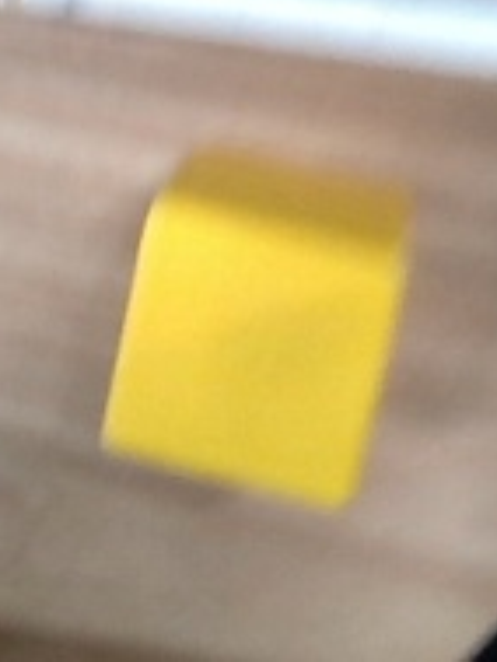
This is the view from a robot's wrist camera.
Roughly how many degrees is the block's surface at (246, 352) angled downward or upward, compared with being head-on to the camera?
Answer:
Down by 22 deg
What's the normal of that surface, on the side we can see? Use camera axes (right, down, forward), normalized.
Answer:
[-0.15, 0.36, -0.92]
